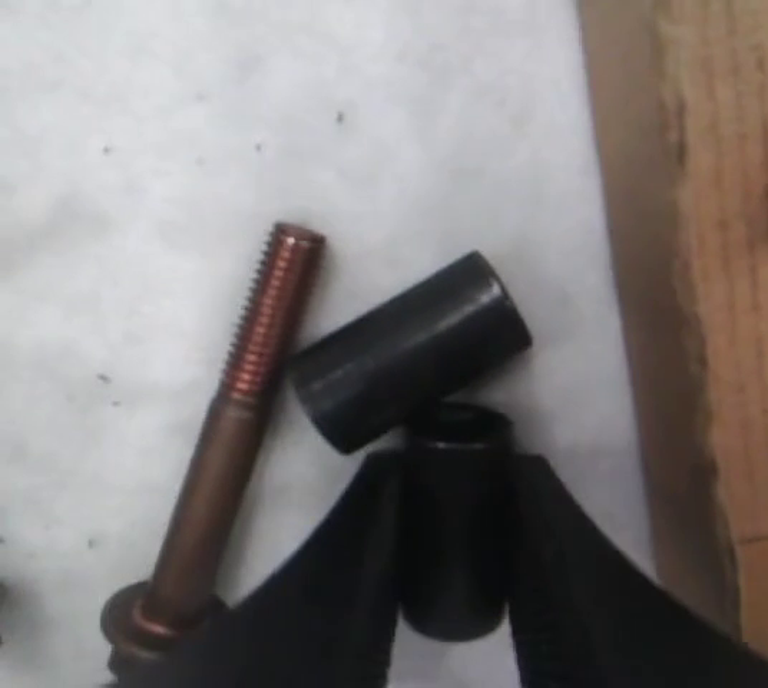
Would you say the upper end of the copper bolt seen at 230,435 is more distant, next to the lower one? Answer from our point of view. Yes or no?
No
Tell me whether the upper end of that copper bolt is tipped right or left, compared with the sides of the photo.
Right
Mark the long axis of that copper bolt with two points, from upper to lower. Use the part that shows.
298,226 and 150,681
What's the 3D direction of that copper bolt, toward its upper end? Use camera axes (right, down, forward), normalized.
(0.32, -0.92, -0.24)
